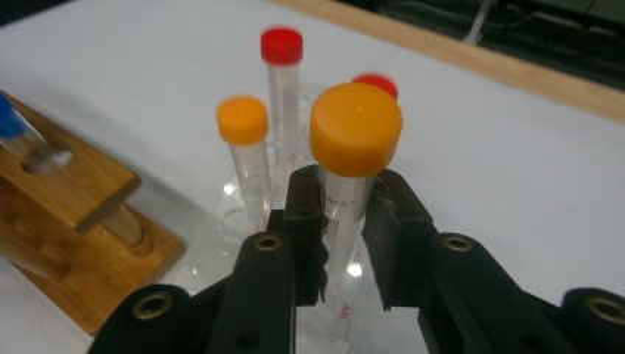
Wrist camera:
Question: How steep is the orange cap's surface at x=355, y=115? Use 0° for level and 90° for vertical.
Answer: 11°

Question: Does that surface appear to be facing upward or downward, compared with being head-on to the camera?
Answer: Upward

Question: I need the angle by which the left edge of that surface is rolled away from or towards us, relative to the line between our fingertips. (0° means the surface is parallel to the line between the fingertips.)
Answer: 3° away from us

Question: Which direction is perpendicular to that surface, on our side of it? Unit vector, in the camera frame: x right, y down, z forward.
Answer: (-0.05, -0.47, -0.88)

